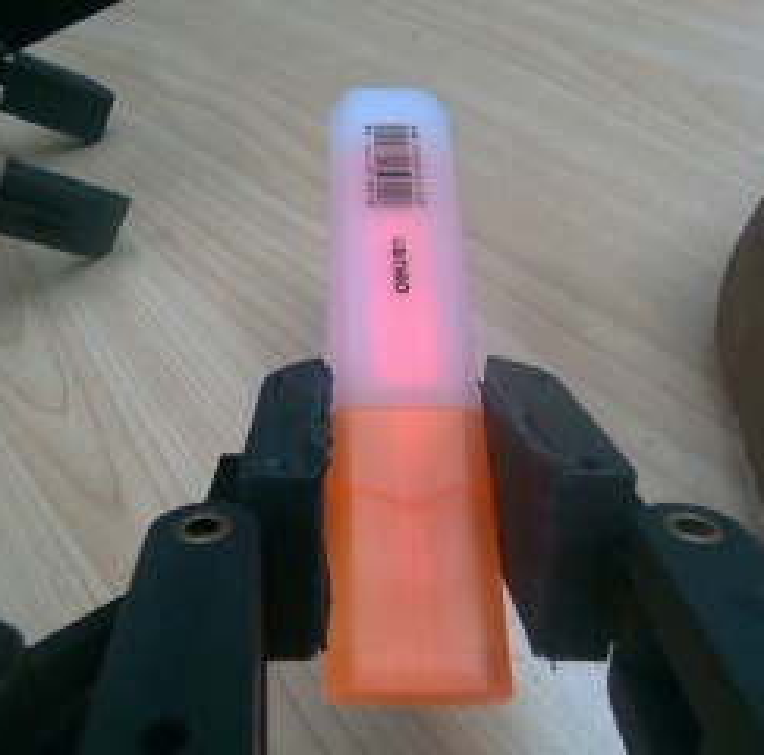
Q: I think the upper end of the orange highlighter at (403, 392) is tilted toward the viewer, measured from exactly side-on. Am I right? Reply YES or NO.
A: NO
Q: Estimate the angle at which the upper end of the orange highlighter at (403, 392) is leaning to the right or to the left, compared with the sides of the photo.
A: left by 4 deg
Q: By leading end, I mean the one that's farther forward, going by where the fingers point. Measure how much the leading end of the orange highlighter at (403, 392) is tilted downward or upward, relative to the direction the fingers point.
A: up by 40 deg
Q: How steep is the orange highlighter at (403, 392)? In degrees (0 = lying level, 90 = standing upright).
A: 7 deg
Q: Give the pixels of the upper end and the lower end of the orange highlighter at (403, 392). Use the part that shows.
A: (381, 86) and (426, 705)
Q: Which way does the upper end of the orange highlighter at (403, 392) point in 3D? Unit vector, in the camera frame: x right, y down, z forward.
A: x=-0.05, y=-0.85, z=0.53
